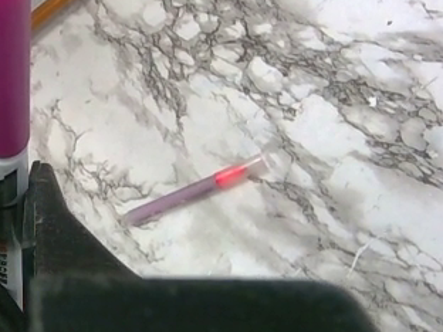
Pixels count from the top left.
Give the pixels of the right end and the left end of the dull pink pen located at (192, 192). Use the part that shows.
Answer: (266, 161) and (122, 223)
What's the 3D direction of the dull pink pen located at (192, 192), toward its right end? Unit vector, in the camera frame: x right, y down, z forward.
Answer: x=0.91, y=-0.42, z=0.00
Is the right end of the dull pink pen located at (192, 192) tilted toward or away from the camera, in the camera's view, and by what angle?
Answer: 4° toward the camera
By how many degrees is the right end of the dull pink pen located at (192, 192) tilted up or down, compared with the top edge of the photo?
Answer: 23° up
